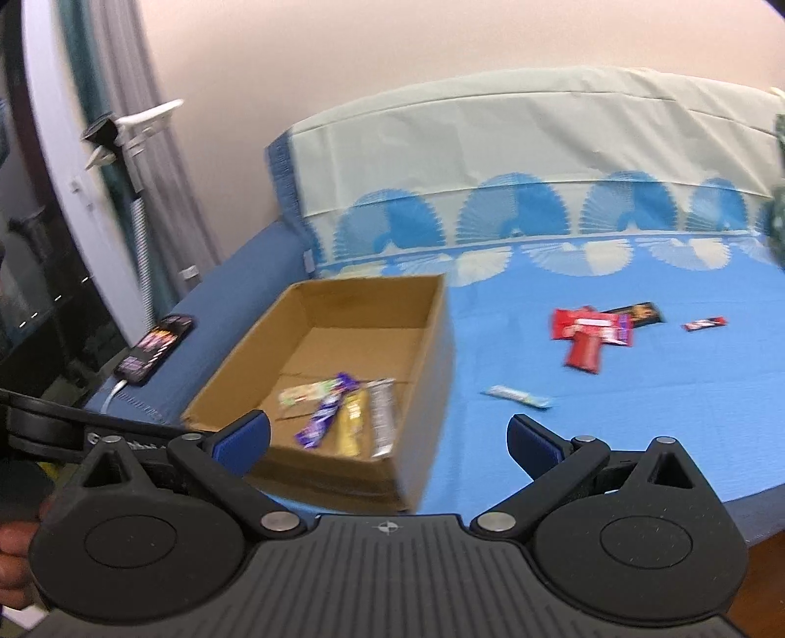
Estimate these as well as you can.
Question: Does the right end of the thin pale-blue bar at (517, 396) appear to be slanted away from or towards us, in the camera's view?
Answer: Towards

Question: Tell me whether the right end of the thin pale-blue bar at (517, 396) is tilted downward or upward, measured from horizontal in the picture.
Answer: Down

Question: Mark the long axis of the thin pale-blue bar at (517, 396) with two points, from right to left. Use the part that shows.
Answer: (551, 406) and (482, 386)

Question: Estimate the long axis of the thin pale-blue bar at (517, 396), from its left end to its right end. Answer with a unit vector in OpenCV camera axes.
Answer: (0.73, 0.15, -0.66)

